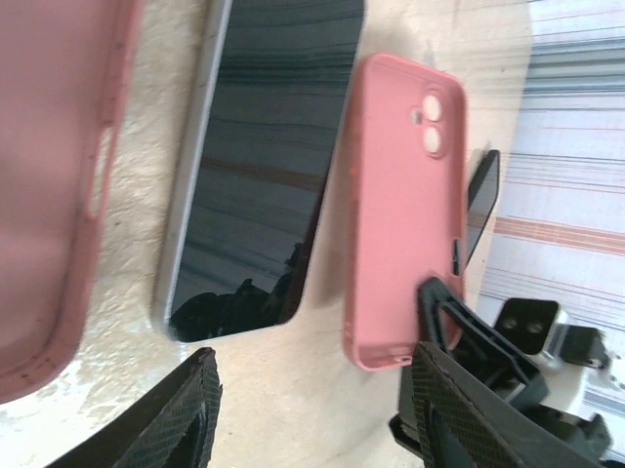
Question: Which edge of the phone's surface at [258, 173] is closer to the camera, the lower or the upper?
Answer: Upper

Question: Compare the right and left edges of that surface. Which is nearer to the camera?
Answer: Left

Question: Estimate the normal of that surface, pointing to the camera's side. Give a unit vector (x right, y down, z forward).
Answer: (0.80, 0.20, -0.57)

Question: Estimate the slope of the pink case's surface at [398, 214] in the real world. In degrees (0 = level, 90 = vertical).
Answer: 26°

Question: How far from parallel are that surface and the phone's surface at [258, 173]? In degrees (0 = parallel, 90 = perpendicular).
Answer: 25°

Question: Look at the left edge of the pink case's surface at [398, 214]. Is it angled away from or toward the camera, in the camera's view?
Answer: Toward

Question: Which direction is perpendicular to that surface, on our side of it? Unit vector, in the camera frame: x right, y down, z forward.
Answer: (0.52, 0.02, -0.85)

